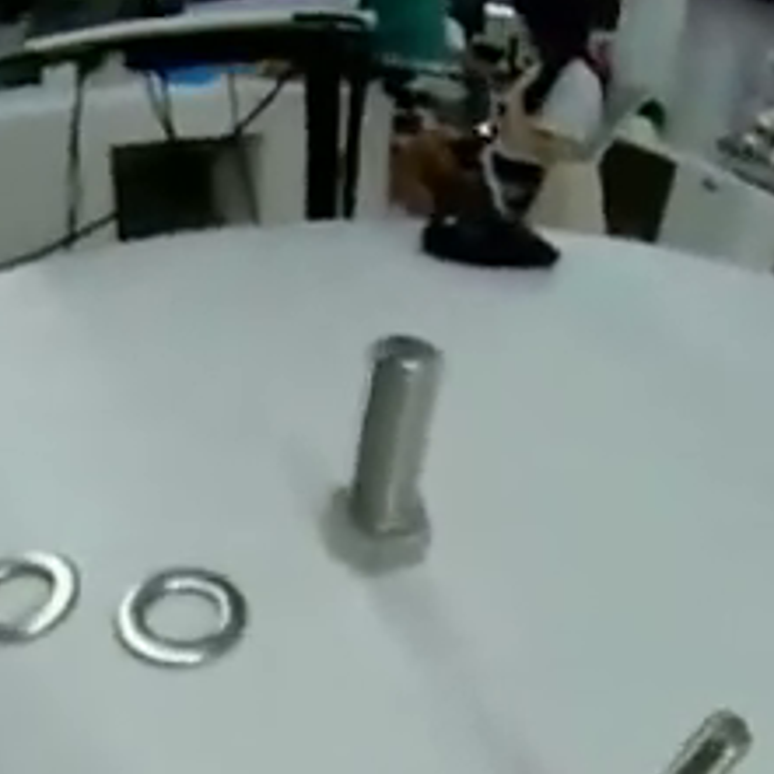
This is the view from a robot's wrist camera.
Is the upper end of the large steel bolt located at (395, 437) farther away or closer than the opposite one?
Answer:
Closer
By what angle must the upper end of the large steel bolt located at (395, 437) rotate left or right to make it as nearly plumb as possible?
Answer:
Turn it 1° left
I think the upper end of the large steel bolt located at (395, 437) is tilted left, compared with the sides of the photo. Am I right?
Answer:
Nope
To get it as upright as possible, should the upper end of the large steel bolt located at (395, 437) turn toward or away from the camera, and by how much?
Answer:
Turn it 1° toward the camera
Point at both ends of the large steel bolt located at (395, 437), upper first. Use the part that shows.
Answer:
(412, 336) and (376, 539)
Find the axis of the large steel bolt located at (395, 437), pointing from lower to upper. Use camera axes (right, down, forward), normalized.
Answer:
x=0.15, y=-0.89, z=-0.43
